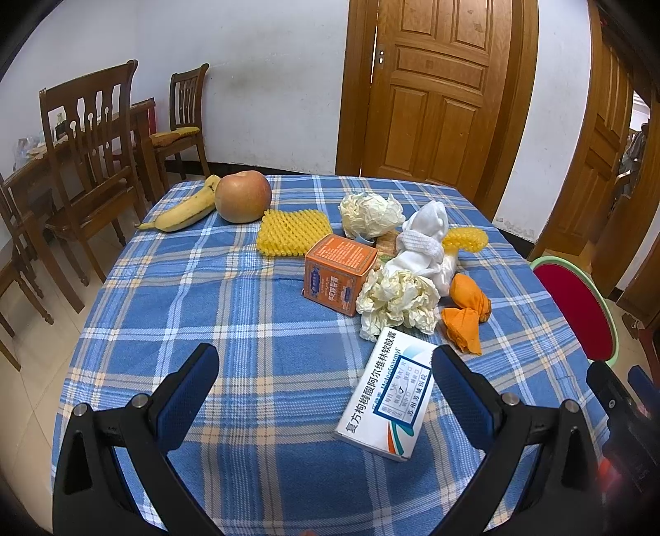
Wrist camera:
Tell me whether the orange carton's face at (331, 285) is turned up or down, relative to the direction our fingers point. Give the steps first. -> Normal (right, down, forward): x=-0.44, y=0.50, z=-0.75
Fingers: x=-0.02, y=-0.25, z=0.97
Result: down
